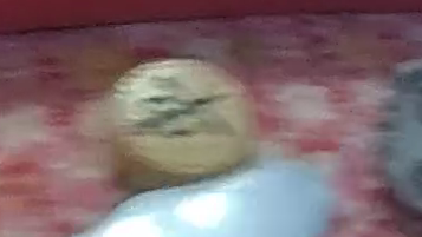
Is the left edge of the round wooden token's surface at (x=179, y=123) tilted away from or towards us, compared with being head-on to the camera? towards
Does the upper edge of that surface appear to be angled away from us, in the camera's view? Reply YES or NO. YES
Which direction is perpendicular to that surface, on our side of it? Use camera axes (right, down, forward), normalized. [0.18, -0.57, -0.80]
